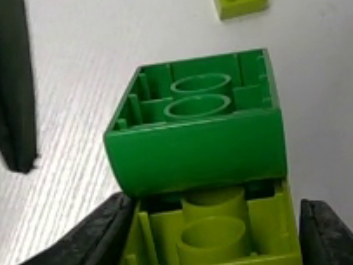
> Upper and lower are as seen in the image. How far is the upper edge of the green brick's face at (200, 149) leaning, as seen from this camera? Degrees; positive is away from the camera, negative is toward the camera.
-38
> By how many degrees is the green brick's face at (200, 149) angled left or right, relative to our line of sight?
Right by 2°
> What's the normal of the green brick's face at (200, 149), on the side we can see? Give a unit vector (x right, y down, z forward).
(0.00, 0.60, -0.80)
